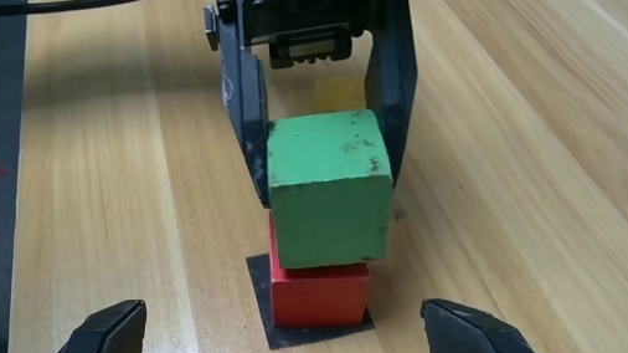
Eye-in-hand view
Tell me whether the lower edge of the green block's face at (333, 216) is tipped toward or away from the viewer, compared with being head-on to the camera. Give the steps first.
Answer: Normal (right, down, forward): (0.09, 0.57, -0.82)
Result: Away from the viewer
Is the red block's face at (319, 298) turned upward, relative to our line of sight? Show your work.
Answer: Normal (right, down, forward): (0.09, 0.66, -0.74)
Result: Nope
